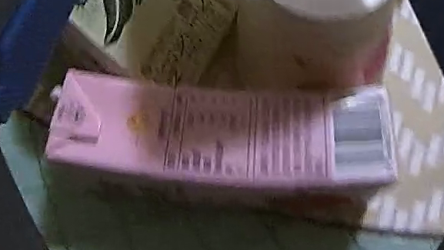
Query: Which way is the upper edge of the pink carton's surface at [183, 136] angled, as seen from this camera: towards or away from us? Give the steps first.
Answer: Normal (right, down, forward): [-0.06, -0.32, -0.95]
Result: away from us
